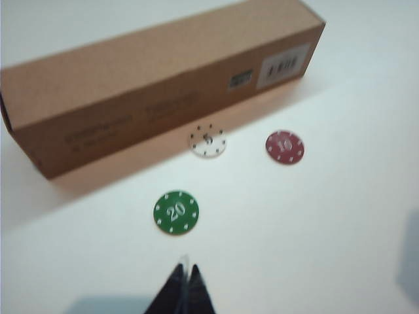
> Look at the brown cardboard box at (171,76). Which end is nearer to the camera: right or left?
Left
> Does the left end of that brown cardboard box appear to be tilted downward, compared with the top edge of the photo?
Yes
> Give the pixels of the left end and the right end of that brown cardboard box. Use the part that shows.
(10,133) and (323,20)
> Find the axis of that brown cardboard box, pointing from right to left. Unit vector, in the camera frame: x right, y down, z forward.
(-0.86, 0.41, -0.30)
